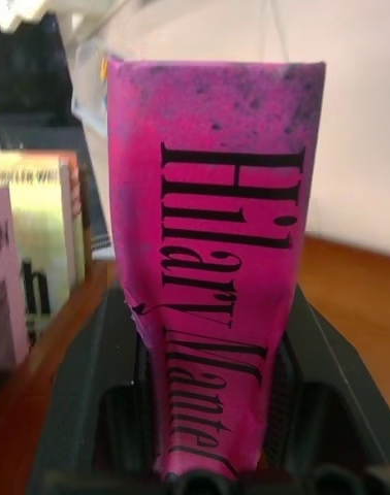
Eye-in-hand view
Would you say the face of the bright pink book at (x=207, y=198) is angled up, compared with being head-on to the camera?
no

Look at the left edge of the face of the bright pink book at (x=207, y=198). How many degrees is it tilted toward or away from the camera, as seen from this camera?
0°

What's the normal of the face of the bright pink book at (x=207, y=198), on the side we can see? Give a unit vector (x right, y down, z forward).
x=-0.03, y=0.32, z=-0.95

